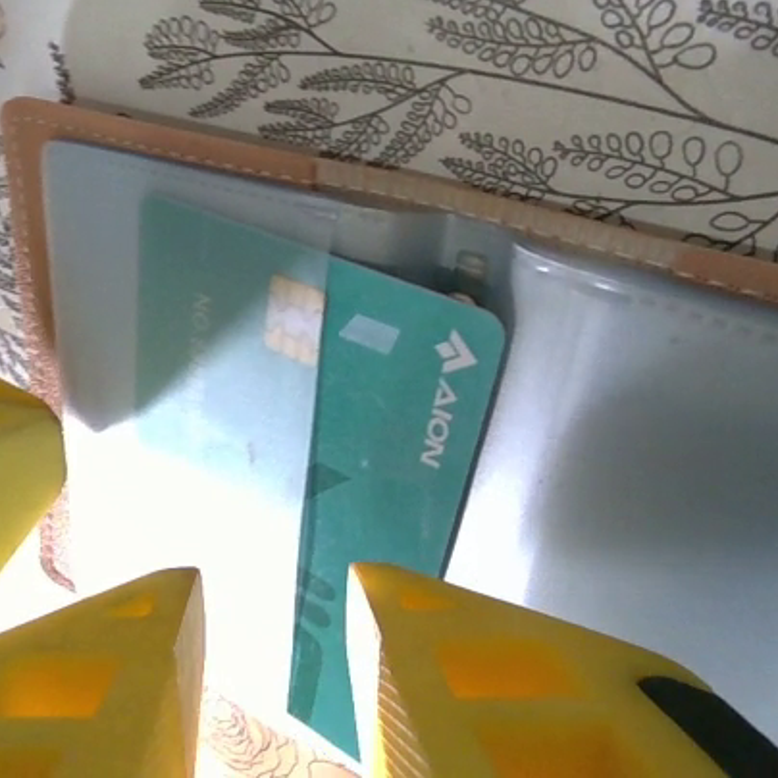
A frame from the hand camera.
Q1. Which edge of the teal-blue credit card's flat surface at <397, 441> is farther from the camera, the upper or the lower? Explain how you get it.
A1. Normal (right, down, forward): [-0.42, 0.39, -0.82]
Result: The lower edge

